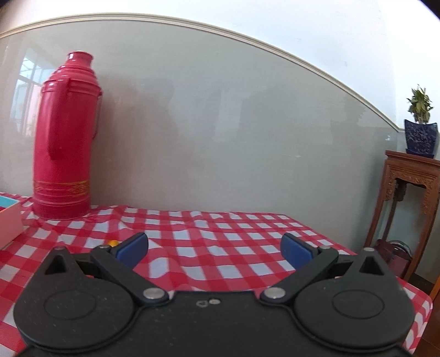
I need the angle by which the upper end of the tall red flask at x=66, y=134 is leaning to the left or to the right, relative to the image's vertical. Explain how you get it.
Ends: upper x=87, y=52; lower x=61, y=219
Result: 9 degrees right.
